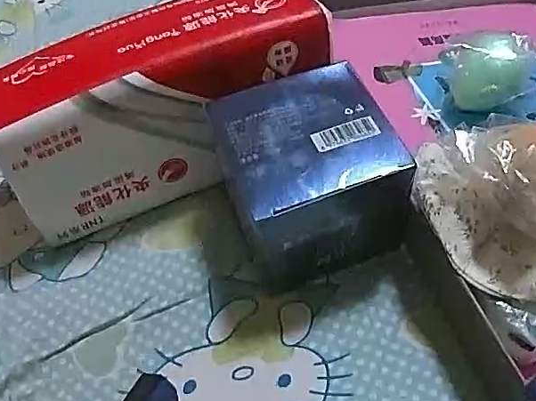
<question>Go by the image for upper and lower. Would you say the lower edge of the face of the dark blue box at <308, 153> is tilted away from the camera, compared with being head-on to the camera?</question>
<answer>no</answer>
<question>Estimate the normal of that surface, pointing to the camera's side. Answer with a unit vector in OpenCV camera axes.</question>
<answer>(-0.08, -0.56, -0.82)</answer>
